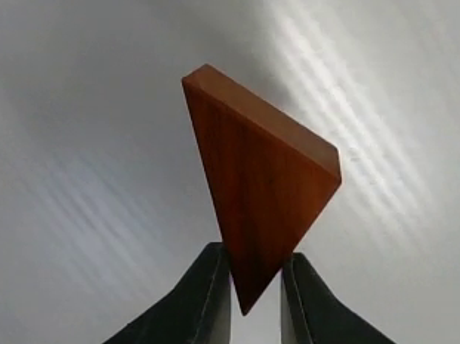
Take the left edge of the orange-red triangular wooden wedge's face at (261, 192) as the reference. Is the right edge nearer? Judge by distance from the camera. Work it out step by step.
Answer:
Normal (right, down, forward): [-0.27, 0.35, -0.90]
Result: Yes.
